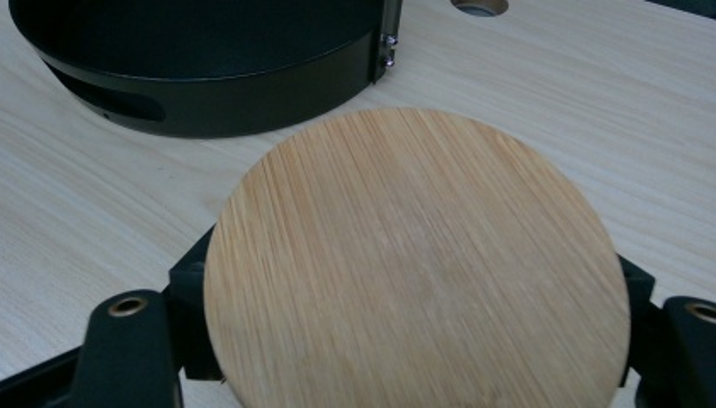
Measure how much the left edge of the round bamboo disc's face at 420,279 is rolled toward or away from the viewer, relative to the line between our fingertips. 1 deg away.
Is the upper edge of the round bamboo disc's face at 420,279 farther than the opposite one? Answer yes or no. Yes.
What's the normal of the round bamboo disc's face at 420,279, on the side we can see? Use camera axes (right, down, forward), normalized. (0.00, -0.52, -0.86)
